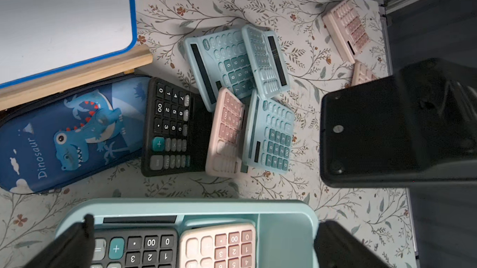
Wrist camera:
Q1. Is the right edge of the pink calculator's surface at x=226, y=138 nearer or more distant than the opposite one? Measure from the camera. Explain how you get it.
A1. Normal (right, down, forward): x=0.93, y=0.11, z=-0.35
Result: more distant

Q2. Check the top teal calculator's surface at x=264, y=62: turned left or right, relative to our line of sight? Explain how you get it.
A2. Normal (right, down, forward): x=0.89, y=-0.19, z=-0.42
Result: right

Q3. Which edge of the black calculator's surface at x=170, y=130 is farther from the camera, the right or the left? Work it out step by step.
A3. Normal (right, down, forward): x=0.94, y=0.01, z=-0.34
Result: the right edge

